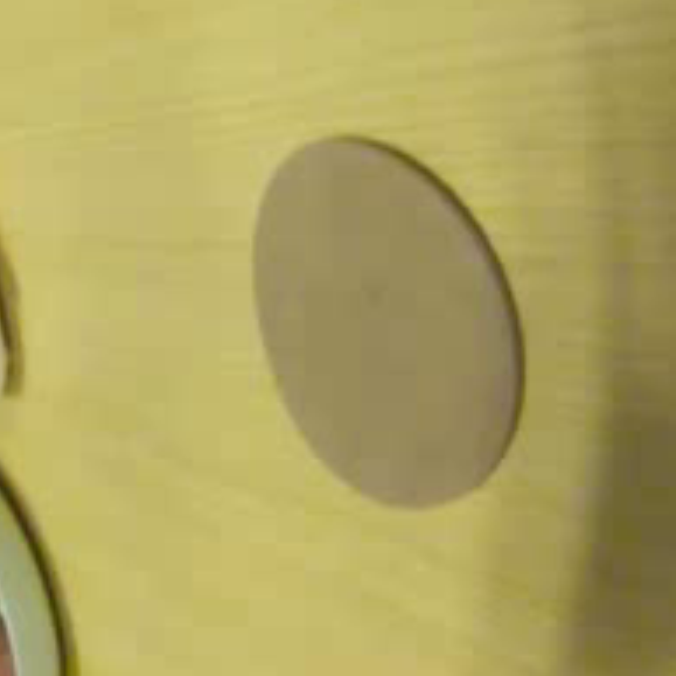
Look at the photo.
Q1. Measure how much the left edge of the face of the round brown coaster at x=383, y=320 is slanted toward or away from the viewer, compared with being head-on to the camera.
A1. 54° away.

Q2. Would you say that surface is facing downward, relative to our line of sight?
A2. Yes.

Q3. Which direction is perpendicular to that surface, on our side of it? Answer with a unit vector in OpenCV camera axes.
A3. (-0.81, 0.25, -0.53)

